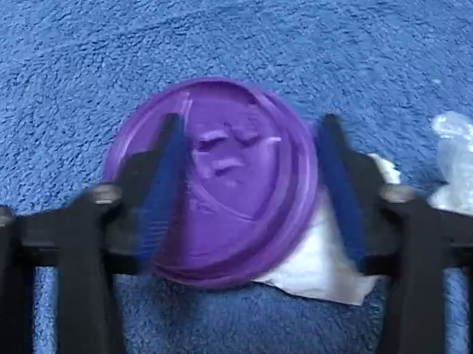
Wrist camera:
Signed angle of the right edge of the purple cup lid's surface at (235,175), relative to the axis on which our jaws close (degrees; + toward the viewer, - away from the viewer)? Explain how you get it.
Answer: Normal (right, down, forward): (-0.20, -0.26, -0.95)
Line between the fingertips: (1.00, 0.01, -0.03)
Result: 10
